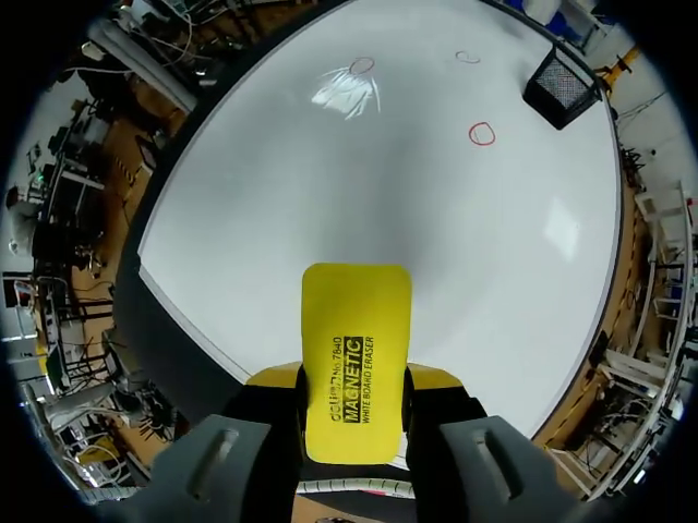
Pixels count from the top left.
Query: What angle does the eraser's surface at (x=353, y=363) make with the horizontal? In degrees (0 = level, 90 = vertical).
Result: 7°
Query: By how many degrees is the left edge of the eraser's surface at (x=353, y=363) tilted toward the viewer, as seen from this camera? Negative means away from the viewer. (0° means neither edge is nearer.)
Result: 0
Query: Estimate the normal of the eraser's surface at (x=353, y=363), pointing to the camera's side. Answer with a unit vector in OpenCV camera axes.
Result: [-0.02, -0.14, -0.99]
